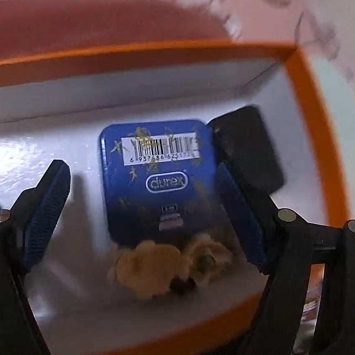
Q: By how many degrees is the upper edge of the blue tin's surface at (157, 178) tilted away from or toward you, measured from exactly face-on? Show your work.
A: Normal (right, down, forward): (0.34, -0.07, -0.94)
Result: Away by 4 degrees.
